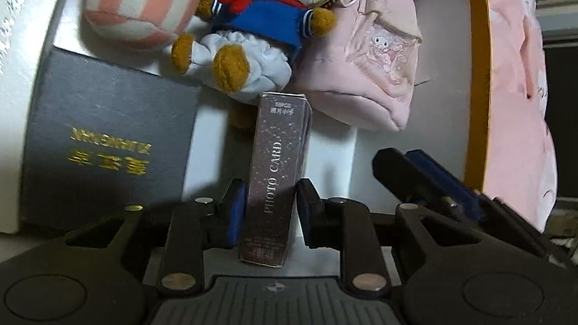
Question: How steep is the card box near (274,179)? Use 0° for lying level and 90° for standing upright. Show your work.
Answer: Ends: upper (285,92); lower (264,266)
Axis, lower to upper (right, down, forward): x=0.11, y=-0.99, z=-0.01
Up: x=0.58, y=0.12, z=-0.81
Result: 3 degrees

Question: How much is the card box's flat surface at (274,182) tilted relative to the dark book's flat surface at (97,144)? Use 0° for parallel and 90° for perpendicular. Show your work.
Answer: Normal (right, down, forward): x=0.00, y=0.01, z=-1.00
Other normal: x=0.60, y=0.11, z=-0.79
Result: 37 degrees

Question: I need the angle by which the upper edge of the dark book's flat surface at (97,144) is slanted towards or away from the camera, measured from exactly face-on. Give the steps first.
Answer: Normal (right, down, forward): x=0.60, y=0.11, z=-0.79
Result: Towards the camera by 4 degrees

